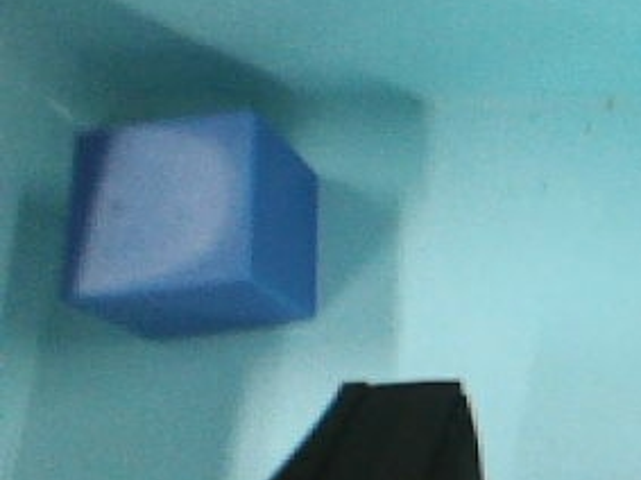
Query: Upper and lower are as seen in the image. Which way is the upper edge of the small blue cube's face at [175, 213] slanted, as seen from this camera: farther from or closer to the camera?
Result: farther
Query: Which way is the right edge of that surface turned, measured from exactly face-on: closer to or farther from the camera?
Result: closer
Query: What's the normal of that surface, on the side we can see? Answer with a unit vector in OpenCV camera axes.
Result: [-0.32, -0.32, -0.89]
